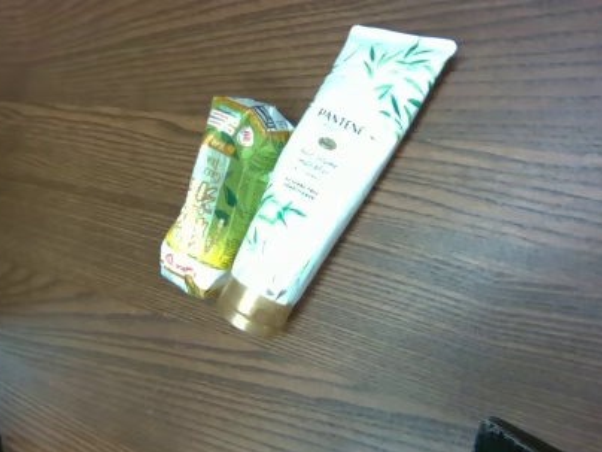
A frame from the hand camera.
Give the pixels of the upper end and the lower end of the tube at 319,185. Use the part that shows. 406,18 and 243,330
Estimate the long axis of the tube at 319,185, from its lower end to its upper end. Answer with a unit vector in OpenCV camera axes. x=0.46, y=-0.89, z=0.07
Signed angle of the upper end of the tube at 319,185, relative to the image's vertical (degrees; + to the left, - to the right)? -28
